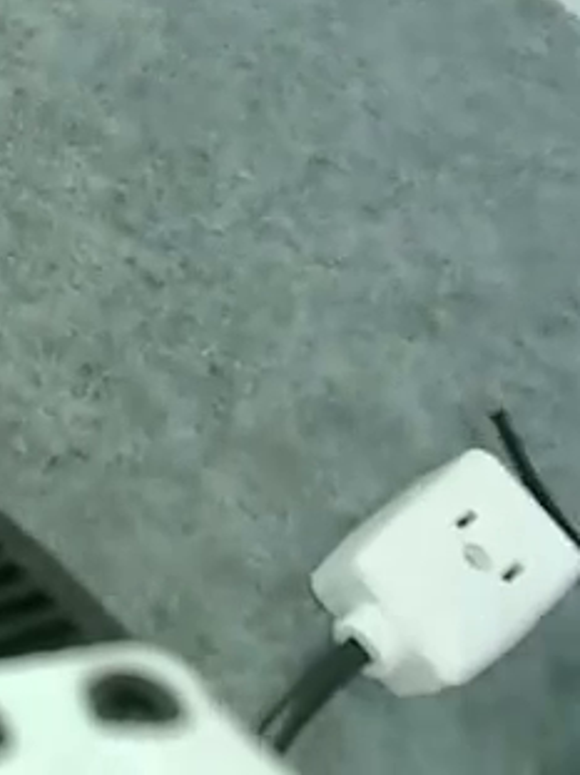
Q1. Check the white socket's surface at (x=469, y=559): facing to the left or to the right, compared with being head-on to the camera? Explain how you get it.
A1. Normal (right, down, forward): x=0.54, y=-0.44, z=-0.72
Result: To the right

